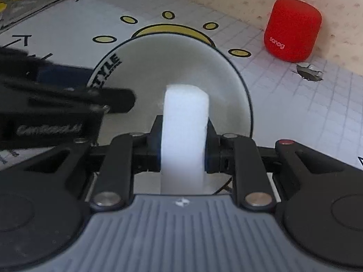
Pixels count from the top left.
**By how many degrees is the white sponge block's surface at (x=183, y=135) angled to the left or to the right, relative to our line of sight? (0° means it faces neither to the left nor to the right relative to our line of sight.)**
2 degrees right

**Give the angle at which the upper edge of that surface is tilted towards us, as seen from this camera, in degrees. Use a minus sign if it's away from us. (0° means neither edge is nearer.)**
7

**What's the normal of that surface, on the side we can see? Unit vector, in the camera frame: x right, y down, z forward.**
[0.03, 0.12, -0.99]

